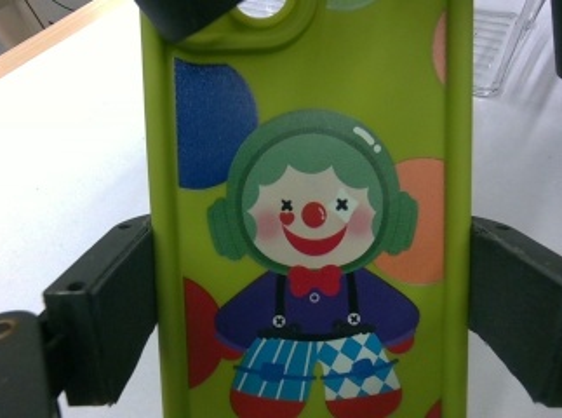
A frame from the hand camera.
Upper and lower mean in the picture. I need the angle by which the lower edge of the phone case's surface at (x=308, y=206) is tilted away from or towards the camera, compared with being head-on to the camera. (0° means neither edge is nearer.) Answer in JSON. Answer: {"direction": "away", "degrees": 6}
